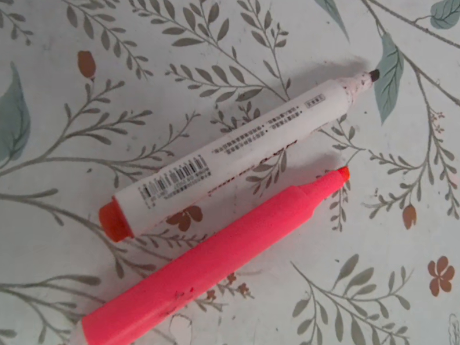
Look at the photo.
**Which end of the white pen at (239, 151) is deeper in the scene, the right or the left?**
right

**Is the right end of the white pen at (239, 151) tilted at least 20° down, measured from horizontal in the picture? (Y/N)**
N

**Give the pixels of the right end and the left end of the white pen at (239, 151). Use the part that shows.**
(379, 74) and (102, 226)

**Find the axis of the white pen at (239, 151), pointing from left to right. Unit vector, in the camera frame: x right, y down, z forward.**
[0.84, -0.45, 0.30]

